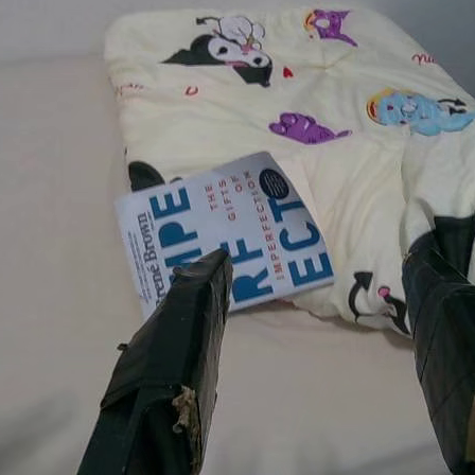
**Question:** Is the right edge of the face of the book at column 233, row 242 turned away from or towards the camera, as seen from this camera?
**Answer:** Towards.

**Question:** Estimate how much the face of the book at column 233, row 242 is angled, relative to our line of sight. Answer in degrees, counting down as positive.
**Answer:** -2

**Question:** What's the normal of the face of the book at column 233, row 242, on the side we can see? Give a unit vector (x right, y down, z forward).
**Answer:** [-0.22, -0.05, -0.97]

